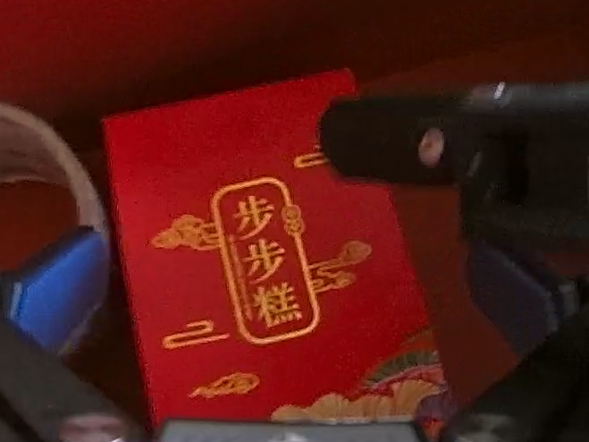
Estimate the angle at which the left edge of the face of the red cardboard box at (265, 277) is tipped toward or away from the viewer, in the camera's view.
1° toward.

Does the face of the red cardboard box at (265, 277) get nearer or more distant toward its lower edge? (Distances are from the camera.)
Nearer.

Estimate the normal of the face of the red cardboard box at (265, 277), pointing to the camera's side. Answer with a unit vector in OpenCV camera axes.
x=0.05, y=-0.28, z=-0.96

